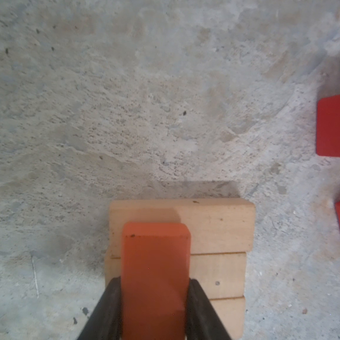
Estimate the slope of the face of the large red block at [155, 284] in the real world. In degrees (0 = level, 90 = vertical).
7°.
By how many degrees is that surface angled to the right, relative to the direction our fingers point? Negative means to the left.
0
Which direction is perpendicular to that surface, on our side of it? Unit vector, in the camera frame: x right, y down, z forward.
[0.10, 0.05, -0.99]
